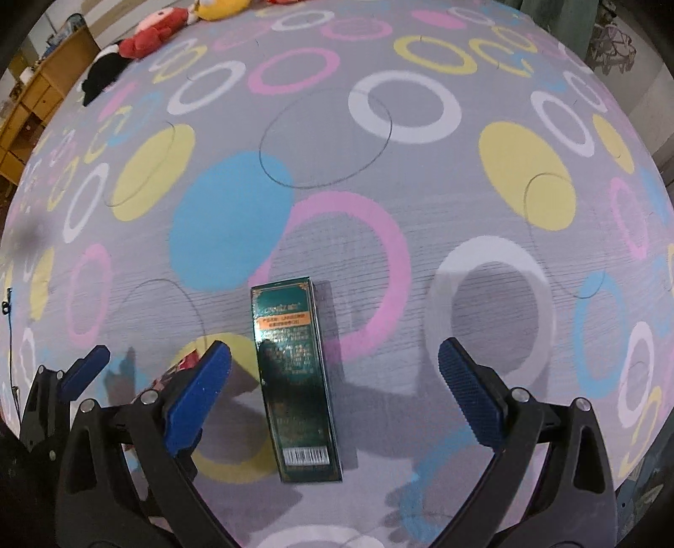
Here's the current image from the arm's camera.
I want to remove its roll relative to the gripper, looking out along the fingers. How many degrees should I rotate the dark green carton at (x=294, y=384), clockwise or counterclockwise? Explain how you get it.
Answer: Ends: upper (x=283, y=279); lower (x=311, y=486)
Axis, lower to upper (right, down, forward): [-0.13, -0.96, 0.25]
Fingers: [0.00, -0.27, 0.96]
Result: Turn it clockwise by 8 degrees
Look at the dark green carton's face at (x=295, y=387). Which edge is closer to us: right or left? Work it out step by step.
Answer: Normal (right, down, forward): [-0.08, -0.24, -0.97]
Result: Right
